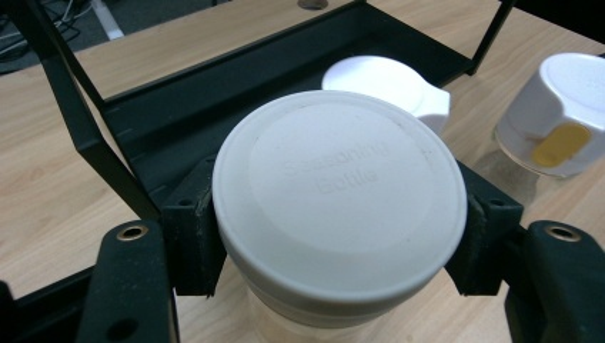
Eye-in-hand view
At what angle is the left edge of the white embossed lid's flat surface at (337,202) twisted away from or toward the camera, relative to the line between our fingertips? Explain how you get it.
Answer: Normal (right, down, forward): [0.04, -0.60, -0.80]
Line between the fingertips: [1.00, 0.00, 0.00]
Result: 2 degrees toward the camera
